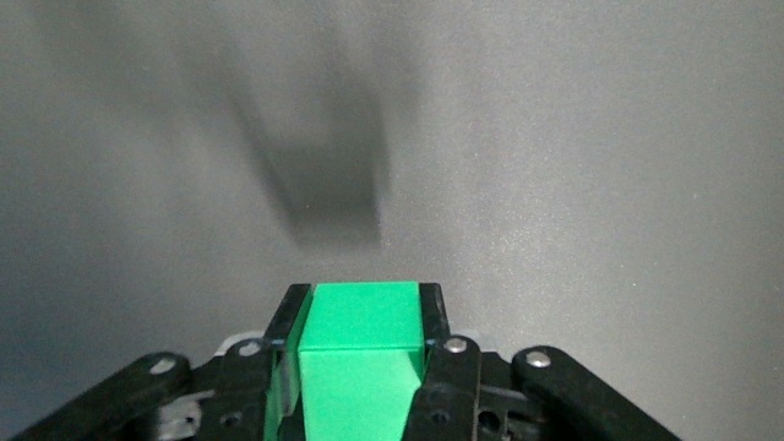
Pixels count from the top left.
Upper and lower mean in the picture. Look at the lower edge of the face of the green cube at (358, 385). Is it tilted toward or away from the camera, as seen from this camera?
away from the camera
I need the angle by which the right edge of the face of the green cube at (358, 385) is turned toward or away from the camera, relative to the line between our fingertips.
0 degrees
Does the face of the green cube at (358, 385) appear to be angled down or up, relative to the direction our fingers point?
down
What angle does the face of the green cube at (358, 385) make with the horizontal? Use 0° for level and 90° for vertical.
6 degrees
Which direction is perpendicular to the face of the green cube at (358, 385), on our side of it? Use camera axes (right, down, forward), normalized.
[0.00, 0.39, -0.92]
